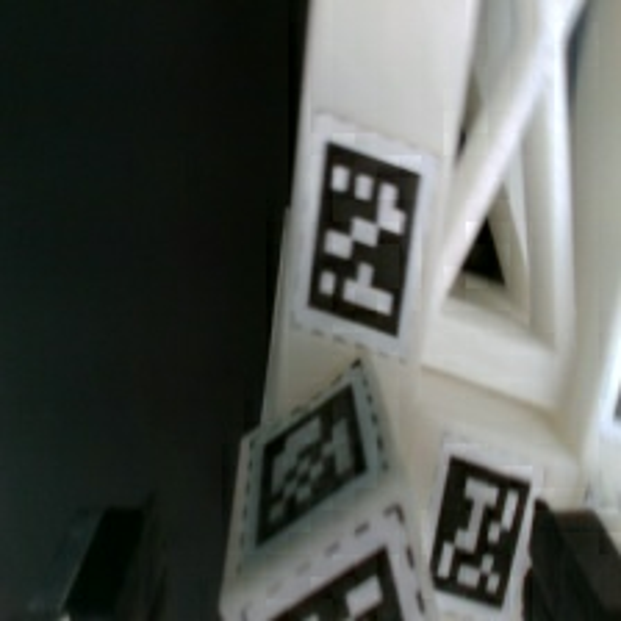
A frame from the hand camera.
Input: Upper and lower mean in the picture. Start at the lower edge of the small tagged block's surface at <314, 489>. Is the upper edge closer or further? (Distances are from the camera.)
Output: further
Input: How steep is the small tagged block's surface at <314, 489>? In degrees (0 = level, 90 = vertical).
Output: 89 degrees
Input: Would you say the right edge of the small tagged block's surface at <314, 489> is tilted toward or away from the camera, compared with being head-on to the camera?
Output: toward
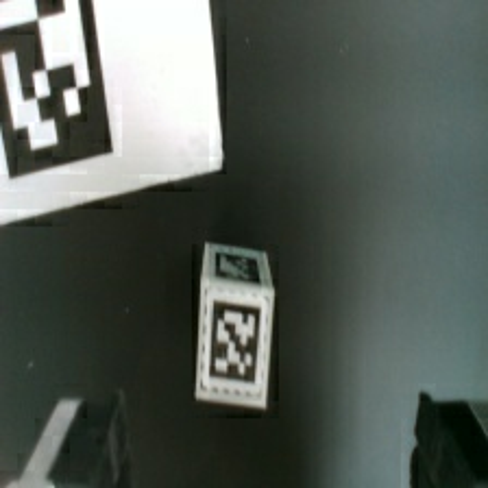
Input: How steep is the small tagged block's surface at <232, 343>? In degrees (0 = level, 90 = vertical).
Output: 1 degree
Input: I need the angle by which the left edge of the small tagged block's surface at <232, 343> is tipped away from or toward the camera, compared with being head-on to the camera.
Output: 1 degree toward
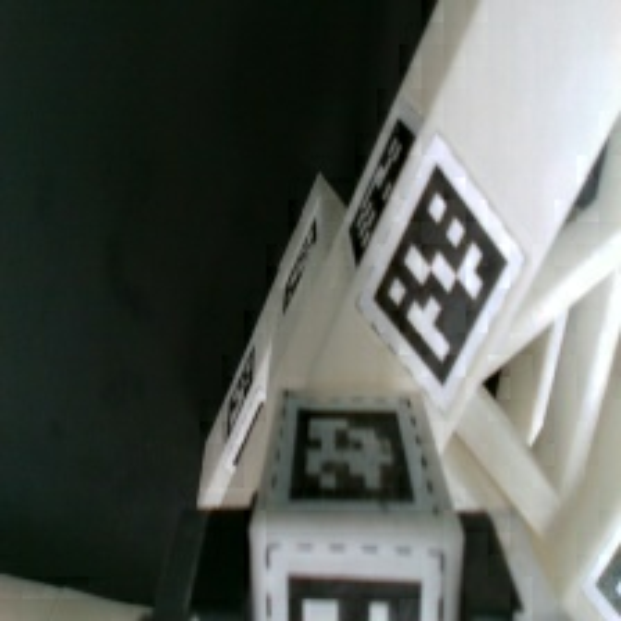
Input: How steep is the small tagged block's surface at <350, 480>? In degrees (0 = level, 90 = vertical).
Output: 89 degrees
